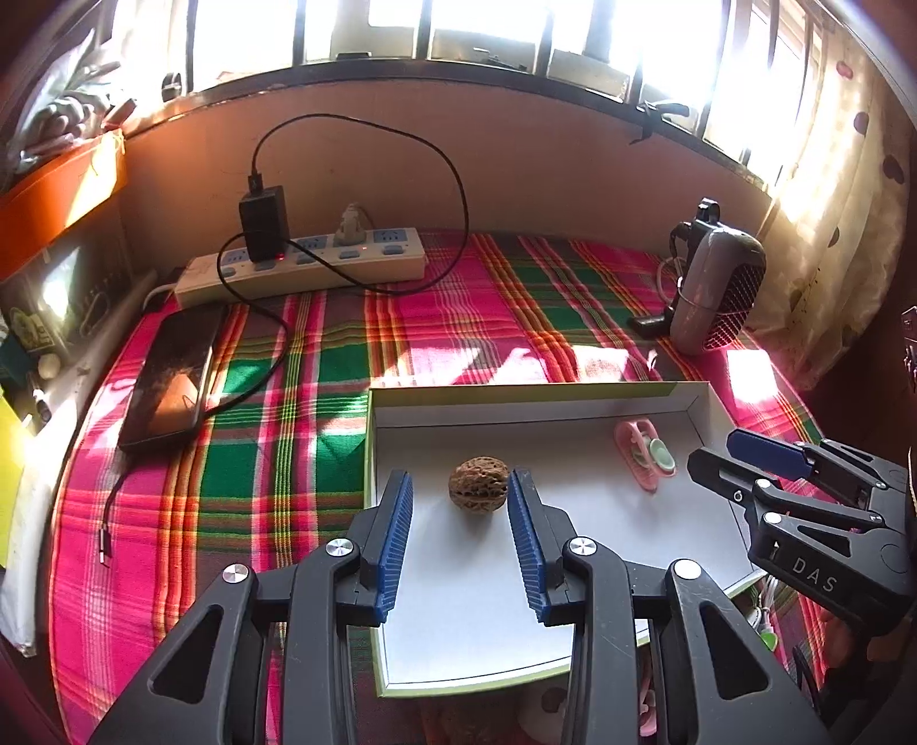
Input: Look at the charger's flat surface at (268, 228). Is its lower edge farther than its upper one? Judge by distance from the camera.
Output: yes
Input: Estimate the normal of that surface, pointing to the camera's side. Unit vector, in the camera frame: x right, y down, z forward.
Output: [0.32, 0.71, -0.63]
